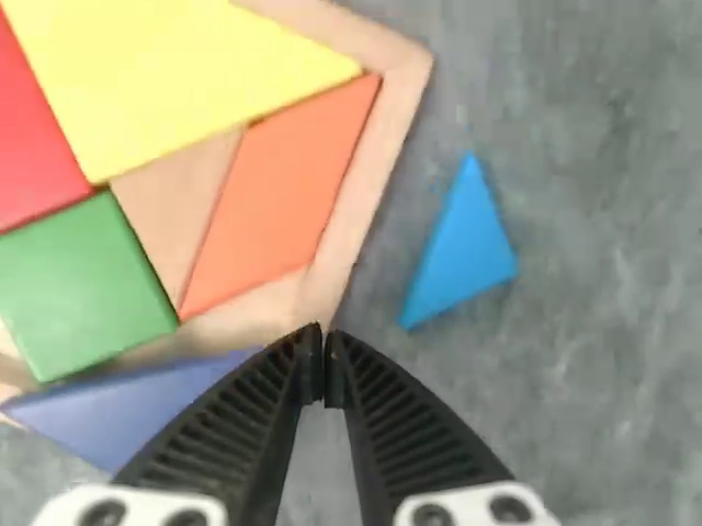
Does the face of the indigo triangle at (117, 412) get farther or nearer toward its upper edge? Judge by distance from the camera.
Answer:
Nearer.
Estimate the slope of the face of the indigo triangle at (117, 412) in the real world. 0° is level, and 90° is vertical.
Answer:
3 degrees.
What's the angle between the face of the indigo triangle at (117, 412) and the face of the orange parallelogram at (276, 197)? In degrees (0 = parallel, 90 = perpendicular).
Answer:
1 degree.
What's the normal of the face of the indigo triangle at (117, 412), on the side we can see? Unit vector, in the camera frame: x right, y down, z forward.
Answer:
x=0.14, y=0.13, z=-0.98
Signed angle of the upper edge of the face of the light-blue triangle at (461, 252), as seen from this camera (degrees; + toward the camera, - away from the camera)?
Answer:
8
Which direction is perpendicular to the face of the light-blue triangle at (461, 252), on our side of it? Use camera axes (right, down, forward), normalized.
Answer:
x=0.06, y=0.15, z=-0.99
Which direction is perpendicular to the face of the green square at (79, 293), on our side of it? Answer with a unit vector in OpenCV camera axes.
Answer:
x=0.07, y=0.13, z=-0.99
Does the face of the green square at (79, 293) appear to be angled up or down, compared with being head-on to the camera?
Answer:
Down.
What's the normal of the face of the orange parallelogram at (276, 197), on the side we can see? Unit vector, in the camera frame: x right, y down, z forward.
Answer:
x=0.12, y=0.14, z=-0.98
